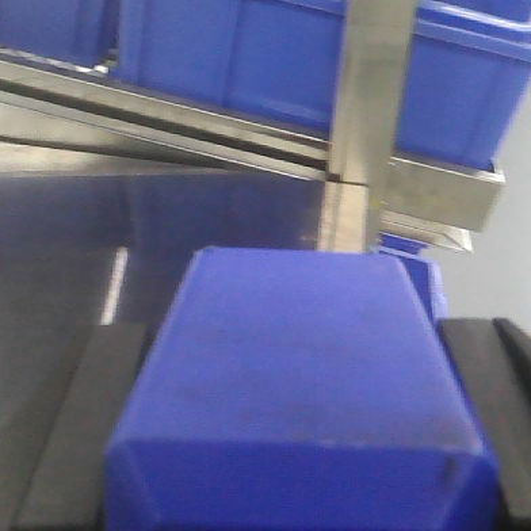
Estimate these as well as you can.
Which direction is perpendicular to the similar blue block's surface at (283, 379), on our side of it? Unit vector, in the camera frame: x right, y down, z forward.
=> [-0.02, -0.91, -0.41]
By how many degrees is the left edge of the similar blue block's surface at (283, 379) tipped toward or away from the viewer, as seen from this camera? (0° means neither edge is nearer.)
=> Away from the viewer by 1 degree.
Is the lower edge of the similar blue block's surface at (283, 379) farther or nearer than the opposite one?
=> Nearer.
